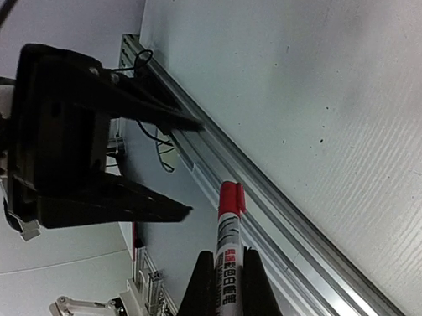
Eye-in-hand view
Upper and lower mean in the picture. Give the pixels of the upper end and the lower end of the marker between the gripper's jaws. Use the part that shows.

230,181 and 227,315

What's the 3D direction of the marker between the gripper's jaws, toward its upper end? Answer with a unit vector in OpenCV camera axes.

x=0.07, y=-0.25, z=0.97

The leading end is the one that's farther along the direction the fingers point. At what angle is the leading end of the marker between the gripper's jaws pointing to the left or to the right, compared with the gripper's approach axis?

0 deg

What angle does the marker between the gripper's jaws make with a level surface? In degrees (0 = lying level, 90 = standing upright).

36 deg

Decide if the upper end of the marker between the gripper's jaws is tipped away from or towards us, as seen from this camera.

away

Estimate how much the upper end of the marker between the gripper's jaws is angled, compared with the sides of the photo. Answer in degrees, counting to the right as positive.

1

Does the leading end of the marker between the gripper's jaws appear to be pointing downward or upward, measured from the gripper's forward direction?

down

